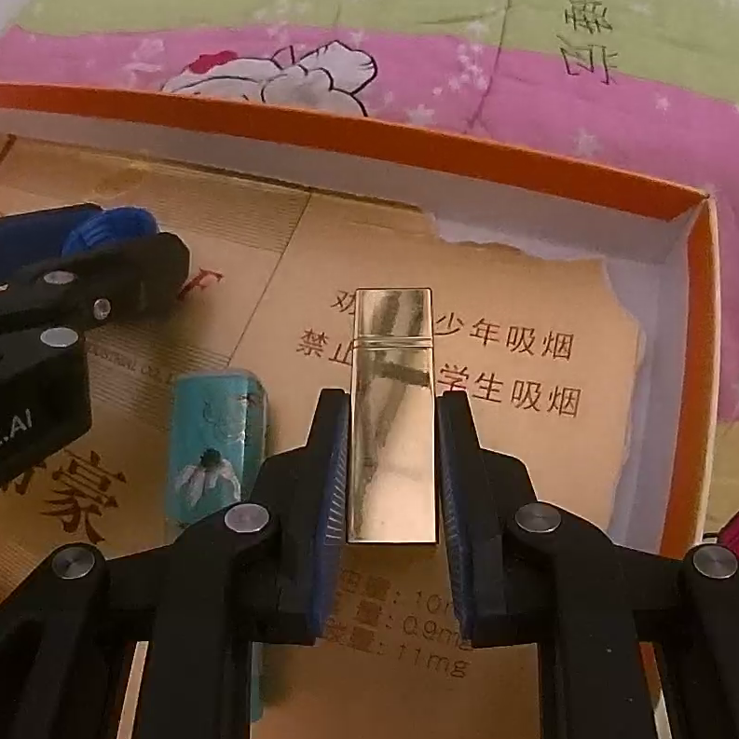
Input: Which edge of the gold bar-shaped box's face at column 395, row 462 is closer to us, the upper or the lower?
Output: lower
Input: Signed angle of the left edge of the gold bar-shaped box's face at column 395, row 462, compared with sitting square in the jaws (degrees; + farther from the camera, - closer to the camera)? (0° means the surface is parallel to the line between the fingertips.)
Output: 0
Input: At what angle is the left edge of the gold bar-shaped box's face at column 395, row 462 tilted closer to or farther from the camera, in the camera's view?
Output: 0 degrees
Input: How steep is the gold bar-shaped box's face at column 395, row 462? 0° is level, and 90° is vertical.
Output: 5 degrees
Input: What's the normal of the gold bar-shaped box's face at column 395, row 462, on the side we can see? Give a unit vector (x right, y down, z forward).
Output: (-0.04, -0.42, -0.91)
